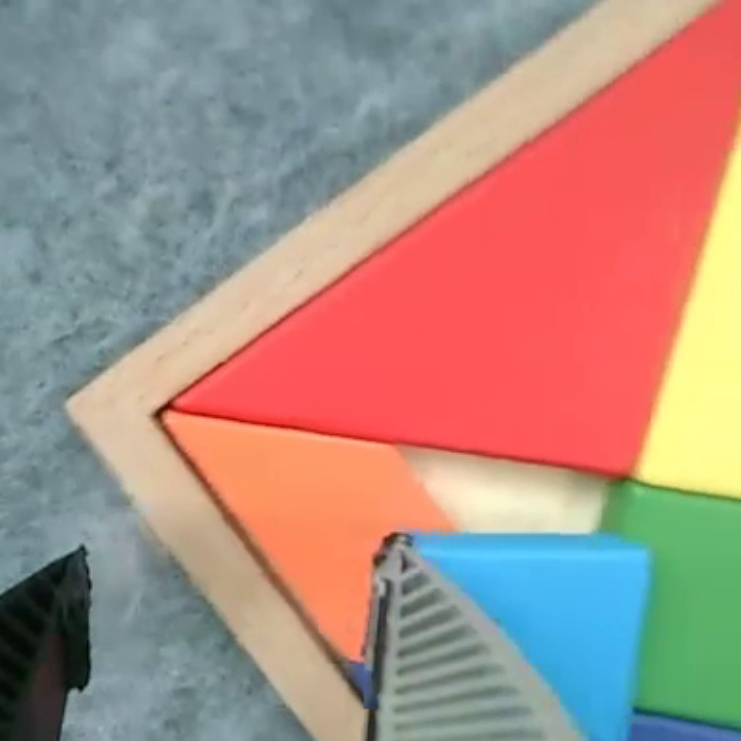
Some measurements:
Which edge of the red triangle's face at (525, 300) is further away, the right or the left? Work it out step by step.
Normal (right, down, forward): (0.12, 0.10, -0.99)
Result: the right edge
